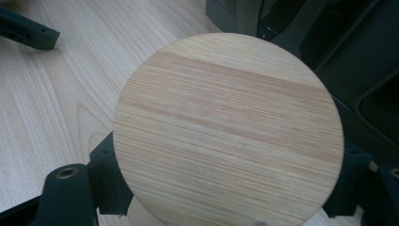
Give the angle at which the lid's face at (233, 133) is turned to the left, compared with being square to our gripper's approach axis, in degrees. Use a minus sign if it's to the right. 3
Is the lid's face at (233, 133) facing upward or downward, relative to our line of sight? up
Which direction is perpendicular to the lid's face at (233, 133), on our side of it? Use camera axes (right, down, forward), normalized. [-0.03, -0.29, -0.96]
